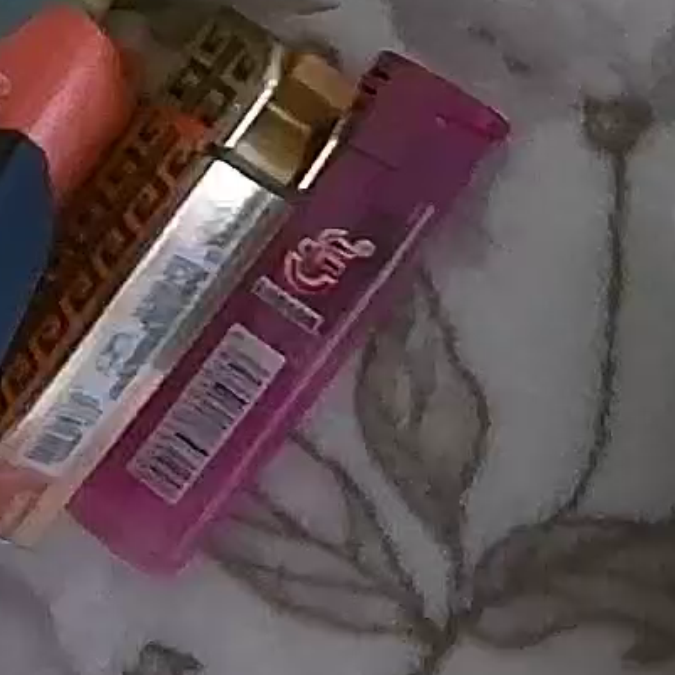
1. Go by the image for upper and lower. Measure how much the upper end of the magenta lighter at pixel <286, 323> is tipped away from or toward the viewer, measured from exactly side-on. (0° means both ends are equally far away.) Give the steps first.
Ends: upper <445, 79>; lower <120, 557>
Axis, lower to upper (right, down, forward): x=0.54, y=-0.83, z=-0.14
Result: 10 degrees toward the viewer
